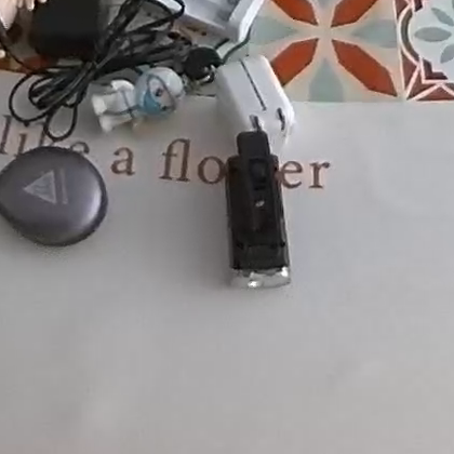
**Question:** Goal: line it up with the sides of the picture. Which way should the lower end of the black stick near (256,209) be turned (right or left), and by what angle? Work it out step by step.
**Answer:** Ends: lower (264,288); upper (248,129)
Result: turn it left by 6°

